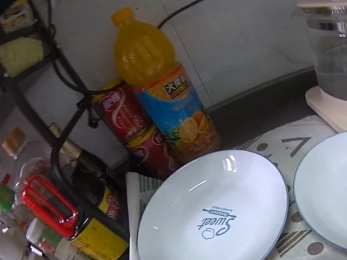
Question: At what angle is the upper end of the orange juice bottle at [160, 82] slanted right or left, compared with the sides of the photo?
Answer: Left by 29°

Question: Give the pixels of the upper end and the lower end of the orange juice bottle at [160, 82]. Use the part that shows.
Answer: [121, 9] and [203, 157]

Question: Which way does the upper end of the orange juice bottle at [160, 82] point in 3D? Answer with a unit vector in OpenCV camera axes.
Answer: (-0.50, -0.80, -0.32)

